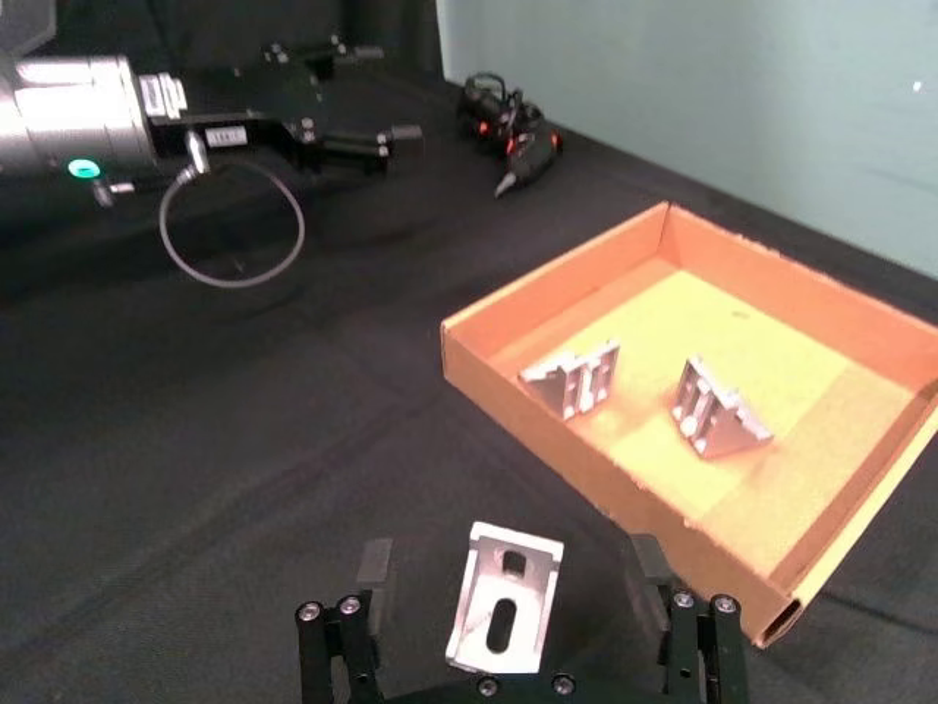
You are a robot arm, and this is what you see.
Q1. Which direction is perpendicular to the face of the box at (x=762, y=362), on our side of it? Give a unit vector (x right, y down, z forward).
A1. x=0.02, y=-0.74, z=-0.67

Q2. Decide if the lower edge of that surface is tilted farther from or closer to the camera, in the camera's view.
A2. closer

